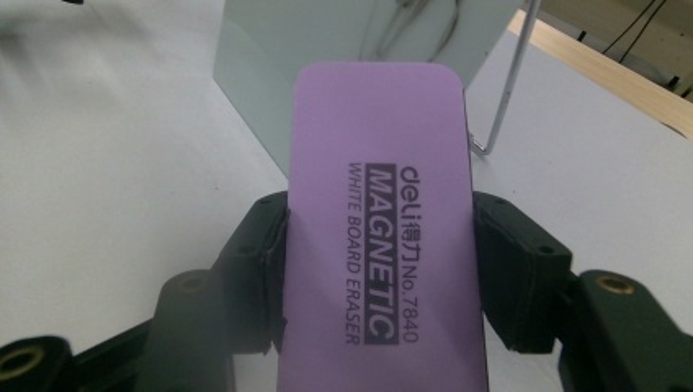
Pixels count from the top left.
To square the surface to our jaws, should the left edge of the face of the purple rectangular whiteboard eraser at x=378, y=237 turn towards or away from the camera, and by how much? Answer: Turn it towards the camera by 3 degrees.
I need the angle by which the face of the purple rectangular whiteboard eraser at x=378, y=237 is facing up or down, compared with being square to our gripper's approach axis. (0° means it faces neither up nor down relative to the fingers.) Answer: Up by 30 degrees.
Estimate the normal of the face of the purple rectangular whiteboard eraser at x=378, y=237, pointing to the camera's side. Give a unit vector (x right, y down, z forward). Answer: [-0.04, -0.22, -0.98]
